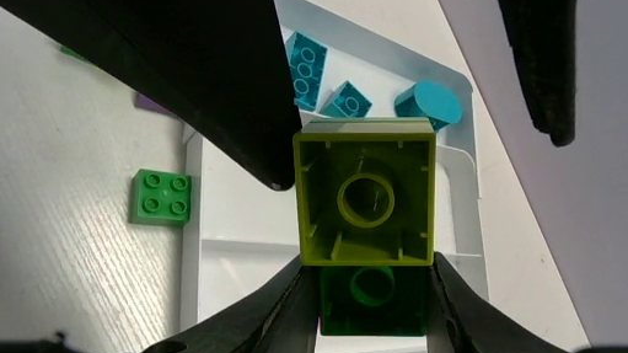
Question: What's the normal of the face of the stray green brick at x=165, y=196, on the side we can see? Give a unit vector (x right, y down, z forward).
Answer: [0.49, -0.29, -0.82]

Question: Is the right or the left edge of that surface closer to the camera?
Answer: Left

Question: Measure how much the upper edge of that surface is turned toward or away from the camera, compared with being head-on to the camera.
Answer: 15 degrees away

